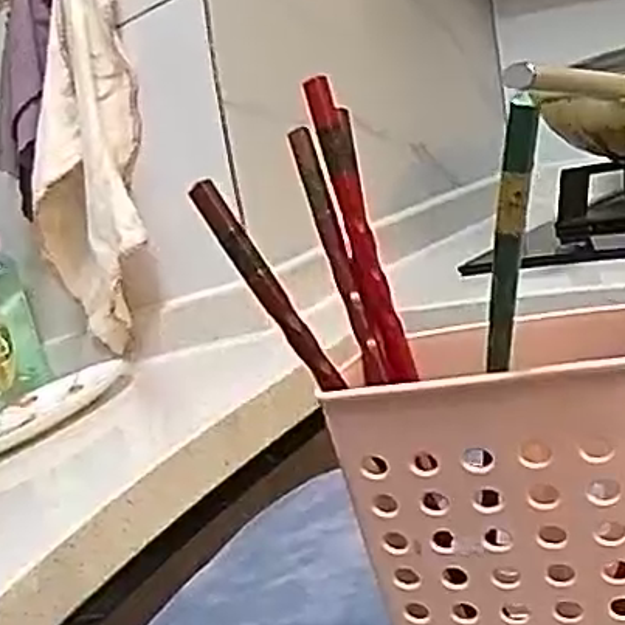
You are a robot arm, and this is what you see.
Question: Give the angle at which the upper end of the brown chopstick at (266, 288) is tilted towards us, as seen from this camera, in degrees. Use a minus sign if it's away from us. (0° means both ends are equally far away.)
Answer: 2

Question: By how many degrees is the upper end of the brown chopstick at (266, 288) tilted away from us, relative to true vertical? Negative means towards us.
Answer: 6

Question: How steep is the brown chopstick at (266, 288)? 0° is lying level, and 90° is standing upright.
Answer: 70°

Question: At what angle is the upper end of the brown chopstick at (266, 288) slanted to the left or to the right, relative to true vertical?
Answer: Left by 19°

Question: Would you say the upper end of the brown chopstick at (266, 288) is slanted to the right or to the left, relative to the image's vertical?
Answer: Left

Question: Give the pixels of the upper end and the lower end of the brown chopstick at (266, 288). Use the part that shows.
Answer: (197, 182) and (338, 393)

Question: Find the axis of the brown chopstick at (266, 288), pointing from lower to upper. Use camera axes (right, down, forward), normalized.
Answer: x=-0.57, y=-0.82, z=-0.08

